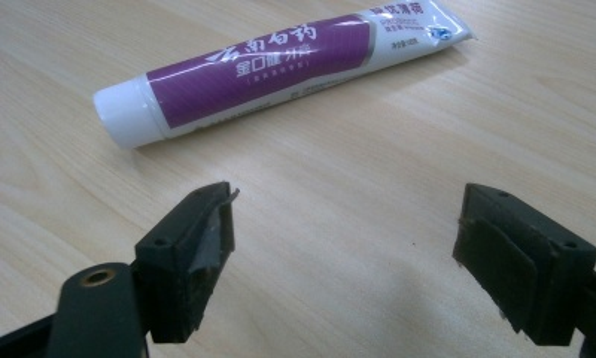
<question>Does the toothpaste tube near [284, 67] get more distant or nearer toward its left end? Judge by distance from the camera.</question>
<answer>Nearer</answer>
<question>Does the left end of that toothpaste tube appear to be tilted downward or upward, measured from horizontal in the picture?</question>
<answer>Down</answer>
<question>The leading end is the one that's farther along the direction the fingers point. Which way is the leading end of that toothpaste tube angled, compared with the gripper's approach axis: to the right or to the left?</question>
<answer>Right</answer>
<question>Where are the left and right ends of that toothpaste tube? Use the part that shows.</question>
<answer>[103, 124] and [469, 10]</answer>
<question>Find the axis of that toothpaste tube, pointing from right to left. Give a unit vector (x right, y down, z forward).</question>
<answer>x=-0.90, y=0.37, z=-0.21</answer>
